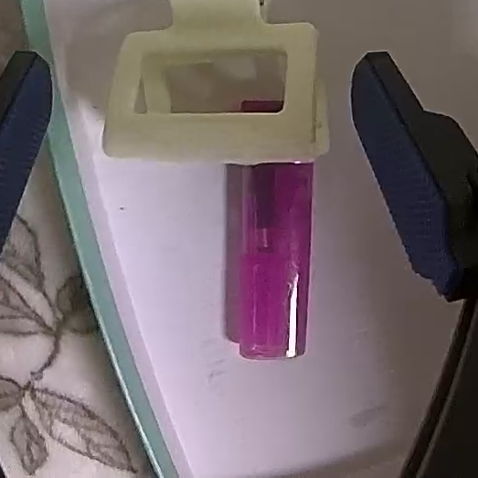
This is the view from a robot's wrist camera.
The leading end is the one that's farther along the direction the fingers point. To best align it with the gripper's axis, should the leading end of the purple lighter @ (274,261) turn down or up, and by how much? Turn it 59 degrees down.
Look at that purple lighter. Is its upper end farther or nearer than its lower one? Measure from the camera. Nearer.
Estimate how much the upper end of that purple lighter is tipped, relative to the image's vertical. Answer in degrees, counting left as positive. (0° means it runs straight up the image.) -3
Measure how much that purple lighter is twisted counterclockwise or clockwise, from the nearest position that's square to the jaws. 1 degree clockwise.
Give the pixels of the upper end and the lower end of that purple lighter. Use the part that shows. (278,162) and (268,359)
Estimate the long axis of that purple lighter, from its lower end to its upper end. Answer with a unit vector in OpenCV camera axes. x=0.02, y=-0.96, z=-0.29
